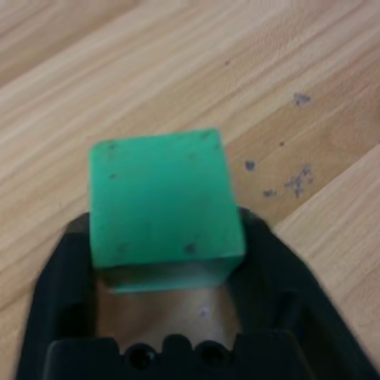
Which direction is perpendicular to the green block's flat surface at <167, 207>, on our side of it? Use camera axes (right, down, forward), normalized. [0.11, -0.41, -0.91]
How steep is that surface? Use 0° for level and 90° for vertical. 3°.
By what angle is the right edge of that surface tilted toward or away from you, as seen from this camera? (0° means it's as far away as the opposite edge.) 3° away from me.
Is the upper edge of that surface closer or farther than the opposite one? Farther.
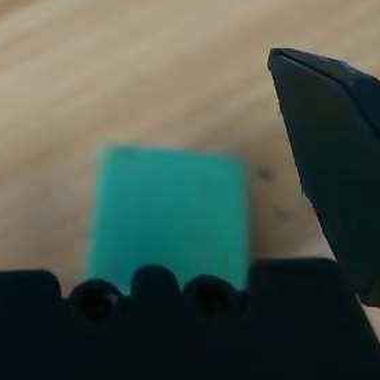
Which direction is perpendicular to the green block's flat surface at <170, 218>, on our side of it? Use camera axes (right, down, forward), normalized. [0.04, -0.32, -0.95]
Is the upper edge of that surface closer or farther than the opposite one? Farther.
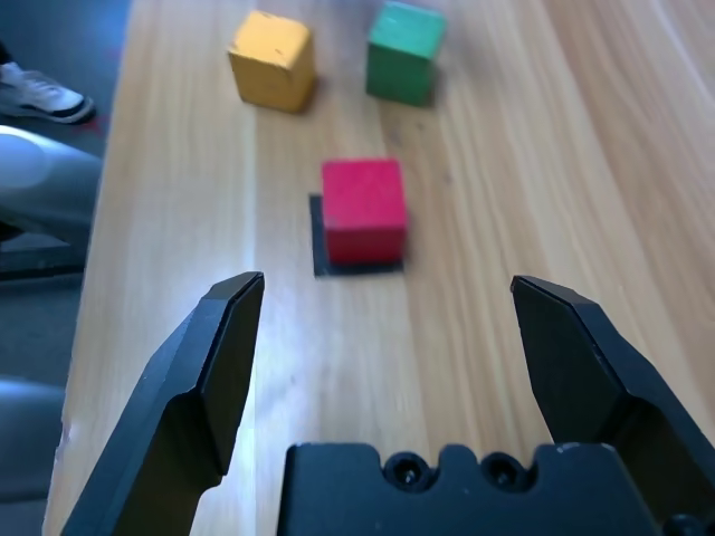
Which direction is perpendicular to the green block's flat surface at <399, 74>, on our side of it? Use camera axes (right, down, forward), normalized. [-0.32, 0.86, -0.40]
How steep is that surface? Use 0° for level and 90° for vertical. 90°.
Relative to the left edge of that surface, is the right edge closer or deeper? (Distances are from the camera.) Closer.
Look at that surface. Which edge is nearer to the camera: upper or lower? The upper edge.
